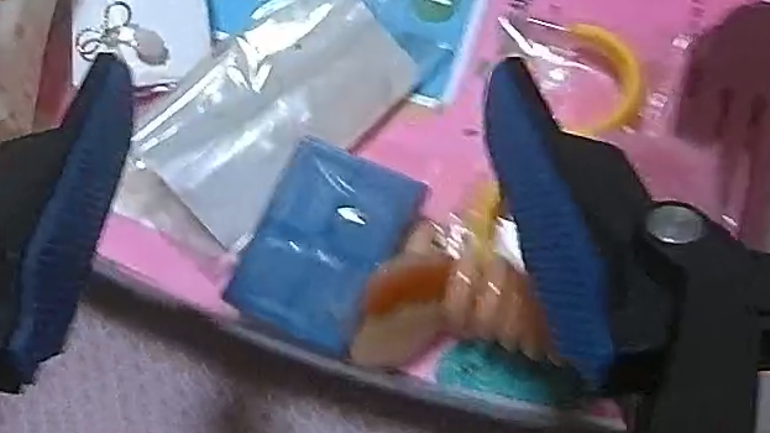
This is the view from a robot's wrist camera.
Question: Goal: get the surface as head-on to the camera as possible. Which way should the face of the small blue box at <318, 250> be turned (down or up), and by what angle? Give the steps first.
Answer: Normal (right, down, forward): [-0.09, -0.21, -0.97]
Result: Turn it down by 10 degrees

